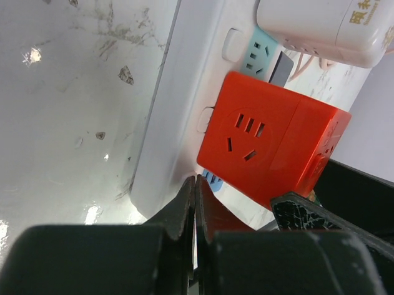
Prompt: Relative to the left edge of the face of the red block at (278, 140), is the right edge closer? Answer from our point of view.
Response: Yes

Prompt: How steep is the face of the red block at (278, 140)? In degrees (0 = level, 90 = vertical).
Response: 90 degrees

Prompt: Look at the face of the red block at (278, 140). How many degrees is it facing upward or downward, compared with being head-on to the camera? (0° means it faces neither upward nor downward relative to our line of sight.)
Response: 1 degree down

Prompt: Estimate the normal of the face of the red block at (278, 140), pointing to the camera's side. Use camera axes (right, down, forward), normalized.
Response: [-0.61, 0.05, -0.79]

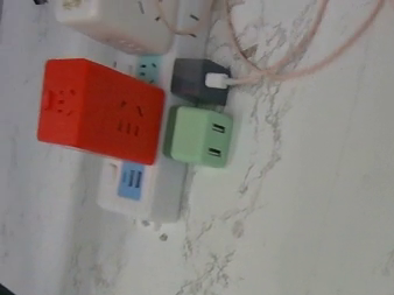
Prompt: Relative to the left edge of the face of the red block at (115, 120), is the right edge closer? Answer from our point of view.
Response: No

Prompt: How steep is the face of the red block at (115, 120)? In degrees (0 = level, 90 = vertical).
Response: 88 degrees

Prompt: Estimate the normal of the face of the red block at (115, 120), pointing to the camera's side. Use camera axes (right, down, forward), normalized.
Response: [0.61, 0.06, -0.79]

